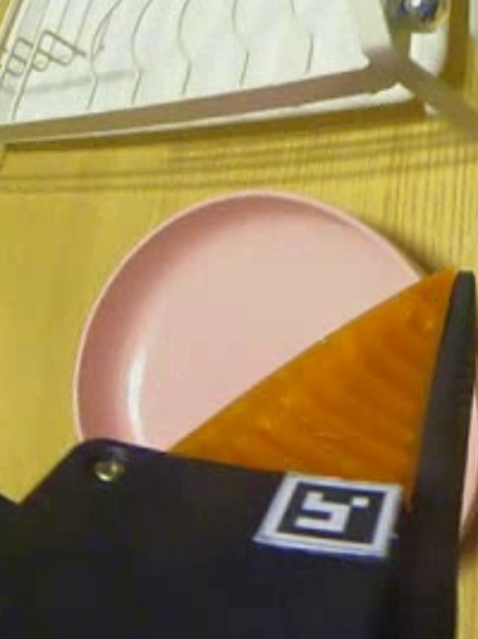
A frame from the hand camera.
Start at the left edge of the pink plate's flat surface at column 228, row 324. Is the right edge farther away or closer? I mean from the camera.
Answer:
closer
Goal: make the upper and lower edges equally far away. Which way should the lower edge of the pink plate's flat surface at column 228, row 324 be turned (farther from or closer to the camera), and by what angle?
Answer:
turn it farther from the camera by 8 degrees
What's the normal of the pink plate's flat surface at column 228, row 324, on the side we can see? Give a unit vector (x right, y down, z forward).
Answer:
[-0.69, -0.11, -0.72]
